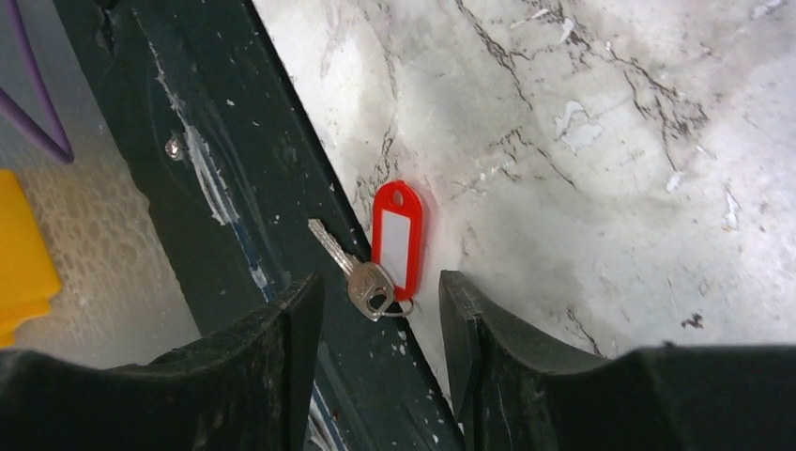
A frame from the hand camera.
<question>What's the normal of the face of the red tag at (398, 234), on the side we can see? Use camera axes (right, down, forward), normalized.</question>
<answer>[-0.55, 0.27, -0.79]</answer>
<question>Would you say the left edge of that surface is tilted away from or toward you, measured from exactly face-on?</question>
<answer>Away from me</answer>
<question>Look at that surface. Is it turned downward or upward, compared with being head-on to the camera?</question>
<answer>Downward</answer>
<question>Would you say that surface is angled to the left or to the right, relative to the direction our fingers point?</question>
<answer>To the left</answer>
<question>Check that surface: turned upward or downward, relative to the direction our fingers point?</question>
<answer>Upward</answer>
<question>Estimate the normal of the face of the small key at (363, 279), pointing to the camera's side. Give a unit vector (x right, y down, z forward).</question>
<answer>[-0.56, 0.14, -0.82]</answer>
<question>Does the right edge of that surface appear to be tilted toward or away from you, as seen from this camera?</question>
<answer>Toward me</answer>
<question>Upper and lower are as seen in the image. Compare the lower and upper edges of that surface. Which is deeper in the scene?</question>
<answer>The lower edge</answer>
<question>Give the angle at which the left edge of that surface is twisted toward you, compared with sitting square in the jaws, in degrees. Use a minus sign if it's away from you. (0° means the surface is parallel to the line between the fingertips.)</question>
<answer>-34</answer>
